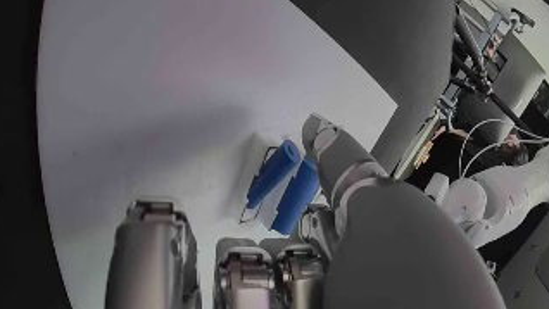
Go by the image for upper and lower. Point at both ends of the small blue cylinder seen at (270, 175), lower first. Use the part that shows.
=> (246, 206) and (294, 145)
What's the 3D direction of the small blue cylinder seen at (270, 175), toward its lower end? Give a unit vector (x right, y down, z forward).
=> [-0.61, 0.62, 0.50]
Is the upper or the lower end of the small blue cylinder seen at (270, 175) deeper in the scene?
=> Lower.
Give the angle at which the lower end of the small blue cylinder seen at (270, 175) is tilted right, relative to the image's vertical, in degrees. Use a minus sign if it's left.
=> -39
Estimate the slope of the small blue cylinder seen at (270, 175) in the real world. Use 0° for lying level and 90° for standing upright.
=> 17 deg.
